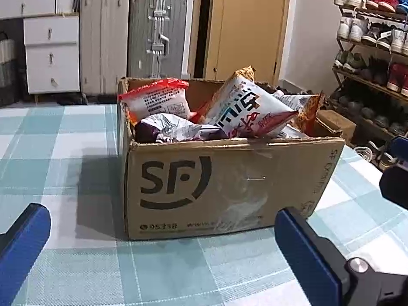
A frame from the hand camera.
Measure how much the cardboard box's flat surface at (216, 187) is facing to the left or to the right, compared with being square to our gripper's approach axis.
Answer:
7° right
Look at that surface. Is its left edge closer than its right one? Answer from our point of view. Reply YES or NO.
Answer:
YES
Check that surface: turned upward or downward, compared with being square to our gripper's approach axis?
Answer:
down
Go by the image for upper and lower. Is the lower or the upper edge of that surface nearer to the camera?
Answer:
upper
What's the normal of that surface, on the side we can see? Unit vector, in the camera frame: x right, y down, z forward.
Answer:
(0.26, 0.55, -0.79)
